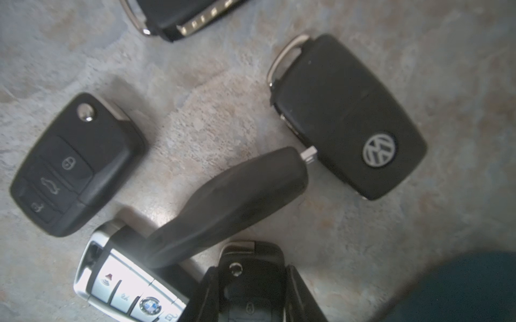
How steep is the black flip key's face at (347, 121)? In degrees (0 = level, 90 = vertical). 3°
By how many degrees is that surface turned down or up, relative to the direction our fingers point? Up by 16°
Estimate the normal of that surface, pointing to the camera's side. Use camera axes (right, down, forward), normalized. [-0.01, 0.13, -0.99]
